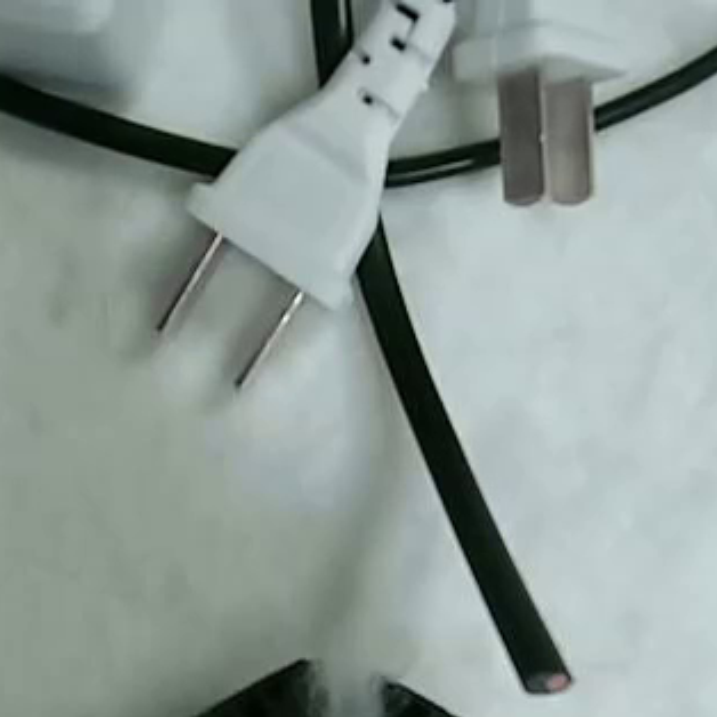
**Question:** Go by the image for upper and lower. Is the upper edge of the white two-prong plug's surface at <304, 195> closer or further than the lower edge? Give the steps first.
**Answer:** Normal (right, down, forward): [-0.02, -0.16, -0.99]
Result: Further.

